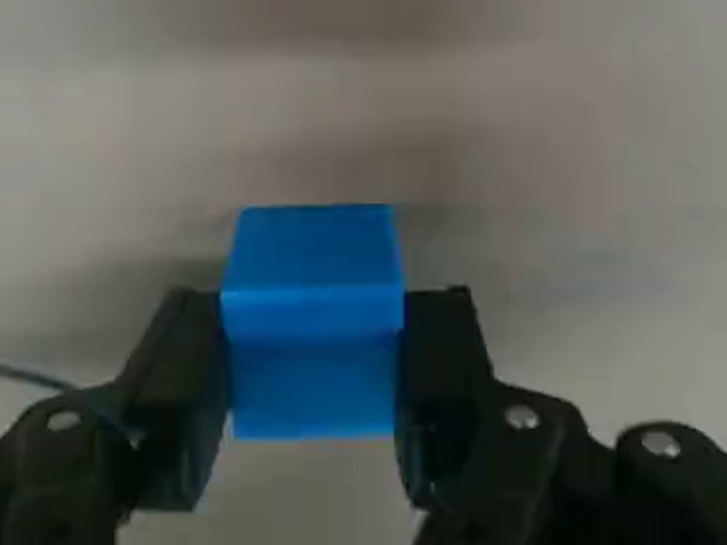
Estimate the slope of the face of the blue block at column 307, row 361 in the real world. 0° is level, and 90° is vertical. 3°
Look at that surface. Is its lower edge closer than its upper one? nope
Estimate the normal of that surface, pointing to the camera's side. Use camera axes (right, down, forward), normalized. x=0.00, y=0.49, z=-0.87
